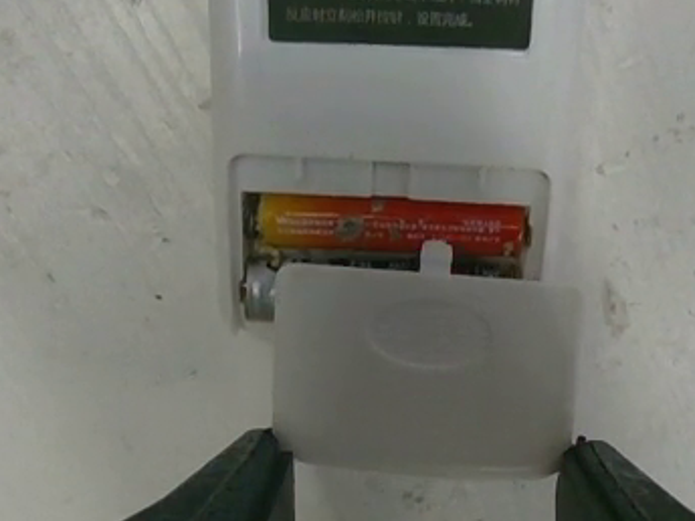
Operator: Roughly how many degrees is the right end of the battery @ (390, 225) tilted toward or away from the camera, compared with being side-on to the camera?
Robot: toward by 3 degrees
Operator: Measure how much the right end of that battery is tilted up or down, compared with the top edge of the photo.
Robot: down by 2 degrees
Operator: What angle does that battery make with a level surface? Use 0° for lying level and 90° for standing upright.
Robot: 2 degrees
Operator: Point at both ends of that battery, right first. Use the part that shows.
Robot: (528, 229) and (249, 220)
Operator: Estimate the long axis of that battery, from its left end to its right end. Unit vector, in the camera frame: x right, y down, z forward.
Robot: x=1.00, y=0.03, z=-0.09
